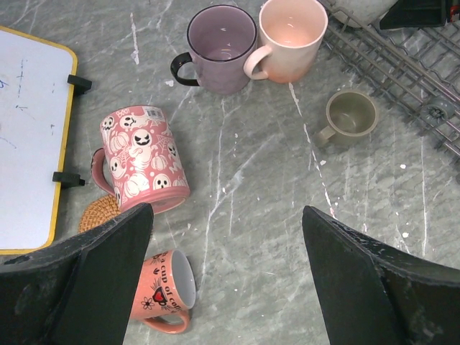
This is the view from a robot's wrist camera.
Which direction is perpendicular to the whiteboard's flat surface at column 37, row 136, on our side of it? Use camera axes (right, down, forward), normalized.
x=0.54, y=-0.24, z=-0.80

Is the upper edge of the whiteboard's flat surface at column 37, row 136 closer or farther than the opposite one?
Farther.

